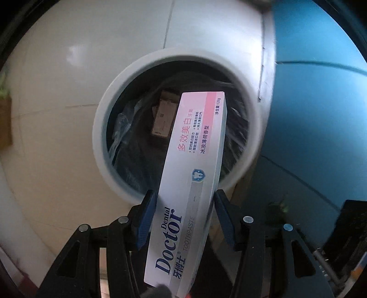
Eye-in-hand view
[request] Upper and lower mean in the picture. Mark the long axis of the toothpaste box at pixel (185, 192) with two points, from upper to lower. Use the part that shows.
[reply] (205, 88) and (162, 294)
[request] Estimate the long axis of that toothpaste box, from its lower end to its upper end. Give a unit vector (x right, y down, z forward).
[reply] x=0.20, y=-0.93, z=0.32
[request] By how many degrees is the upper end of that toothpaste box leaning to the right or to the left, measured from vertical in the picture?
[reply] 12° right
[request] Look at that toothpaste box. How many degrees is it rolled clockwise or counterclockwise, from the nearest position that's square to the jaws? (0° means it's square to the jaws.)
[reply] 13° CW
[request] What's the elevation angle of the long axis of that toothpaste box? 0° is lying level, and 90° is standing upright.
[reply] 33°
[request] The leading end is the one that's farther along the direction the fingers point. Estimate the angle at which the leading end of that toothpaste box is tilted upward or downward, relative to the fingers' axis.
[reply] 59° up
